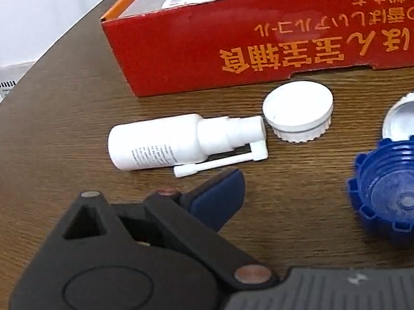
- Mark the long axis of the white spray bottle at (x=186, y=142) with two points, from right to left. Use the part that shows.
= (x=265, y=134) and (x=107, y=149)
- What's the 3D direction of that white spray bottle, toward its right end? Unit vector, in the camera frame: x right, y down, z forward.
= [0.97, -0.11, -0.20]
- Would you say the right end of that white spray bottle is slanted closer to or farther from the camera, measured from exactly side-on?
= closer to the camera
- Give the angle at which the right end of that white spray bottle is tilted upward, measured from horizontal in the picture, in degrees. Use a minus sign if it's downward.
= 6
